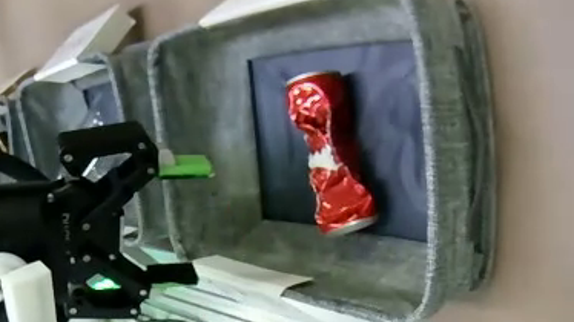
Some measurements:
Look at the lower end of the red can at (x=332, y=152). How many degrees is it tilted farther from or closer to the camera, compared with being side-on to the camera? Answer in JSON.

{"direction": "none", "degrees": 0}

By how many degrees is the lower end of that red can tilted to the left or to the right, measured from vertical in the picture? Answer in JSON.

{"direction": "right", "degrees": 12}

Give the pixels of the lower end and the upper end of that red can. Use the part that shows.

(x=348, y=233) and (x=312, y=72)

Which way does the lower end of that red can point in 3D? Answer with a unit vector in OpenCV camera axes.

[0.21, 0.98, 0.00]

